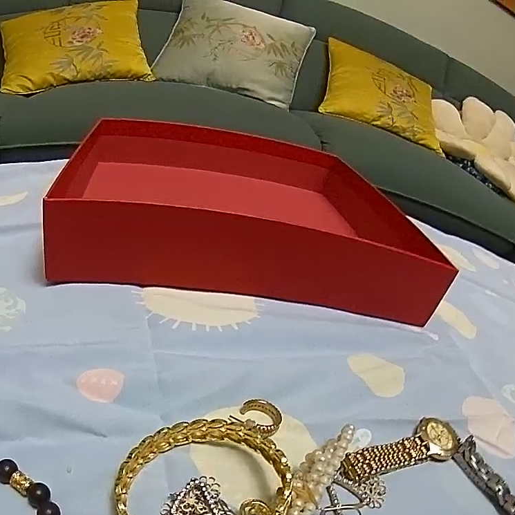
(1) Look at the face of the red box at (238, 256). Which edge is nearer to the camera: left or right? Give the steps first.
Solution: Normal (right, down, forward): [0.17, 0.50, -0.85]
Result: The left edge.
